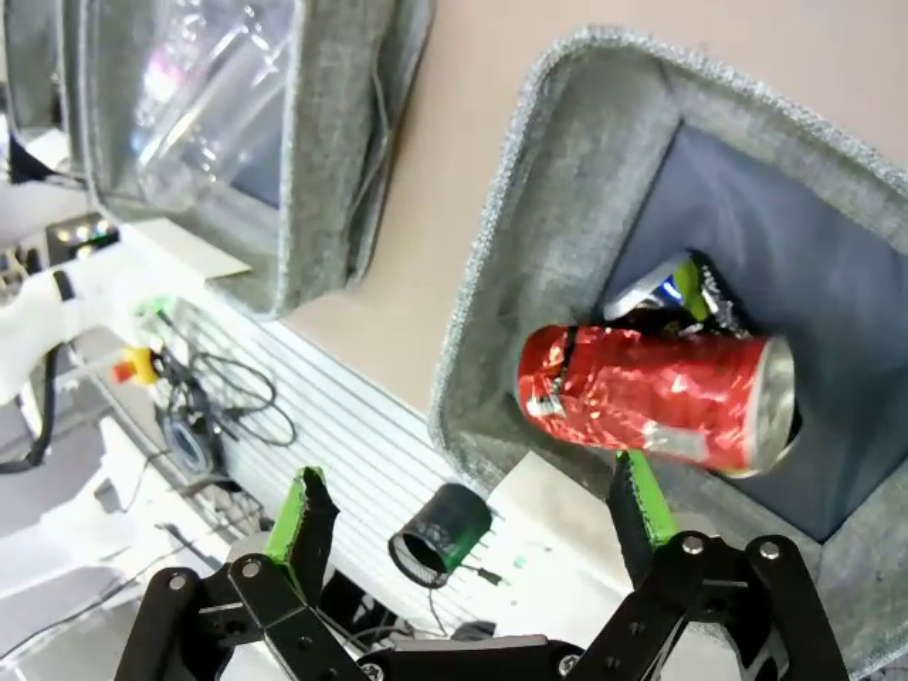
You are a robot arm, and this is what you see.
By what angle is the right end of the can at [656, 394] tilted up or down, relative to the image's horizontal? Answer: Down by 6 deg
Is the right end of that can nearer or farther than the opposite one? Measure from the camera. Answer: Nearer
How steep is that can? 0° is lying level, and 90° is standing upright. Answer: 5 deg
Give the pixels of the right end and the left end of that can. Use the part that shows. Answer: [794, 408] and [517, 380]
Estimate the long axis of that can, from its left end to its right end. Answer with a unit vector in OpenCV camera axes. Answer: [0.80, 0.05, -0.60]
